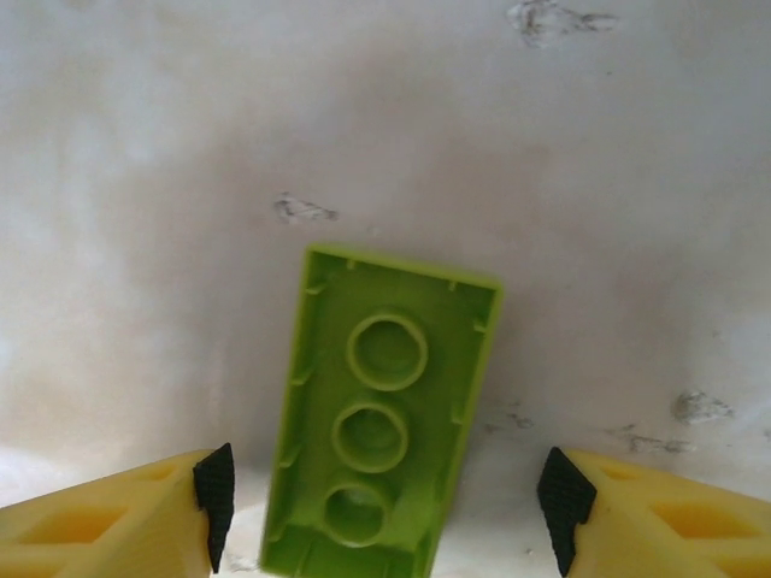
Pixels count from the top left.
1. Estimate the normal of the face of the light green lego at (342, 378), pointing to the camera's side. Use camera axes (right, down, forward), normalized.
(-0.16, 0.19, -0.97)
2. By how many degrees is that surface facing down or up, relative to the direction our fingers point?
up by 14°
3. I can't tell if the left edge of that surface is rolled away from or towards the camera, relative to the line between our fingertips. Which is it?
away
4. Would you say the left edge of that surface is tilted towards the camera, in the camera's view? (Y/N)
N
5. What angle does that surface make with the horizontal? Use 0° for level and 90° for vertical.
2°
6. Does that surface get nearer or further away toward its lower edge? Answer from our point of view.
further away
